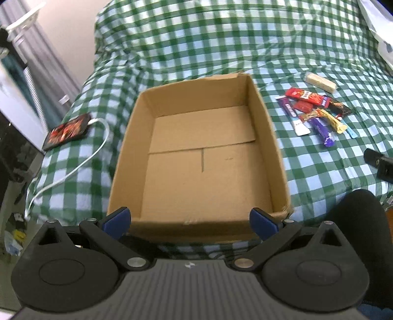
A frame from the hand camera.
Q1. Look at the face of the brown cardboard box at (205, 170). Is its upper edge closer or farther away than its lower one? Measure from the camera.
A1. farther away

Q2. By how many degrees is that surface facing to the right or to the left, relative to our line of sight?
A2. 11 degrees left

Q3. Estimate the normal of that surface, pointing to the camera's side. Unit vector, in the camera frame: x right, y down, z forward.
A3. [-0.21, -0.55, -0.81]

